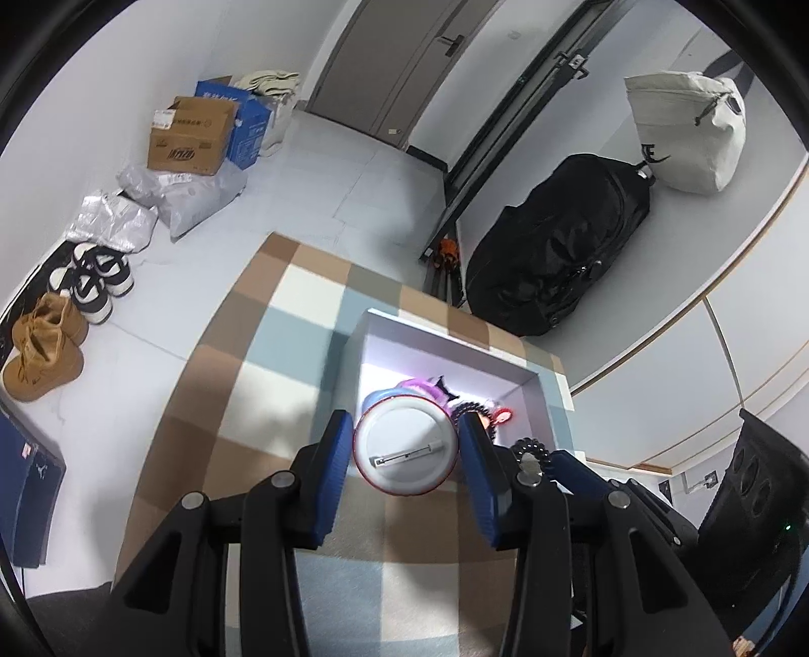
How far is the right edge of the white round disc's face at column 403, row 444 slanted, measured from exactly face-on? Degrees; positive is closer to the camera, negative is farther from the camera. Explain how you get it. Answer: Normal (right, down, forward): x=-0.01, y=-0.47, z=-0.88
Result: 0
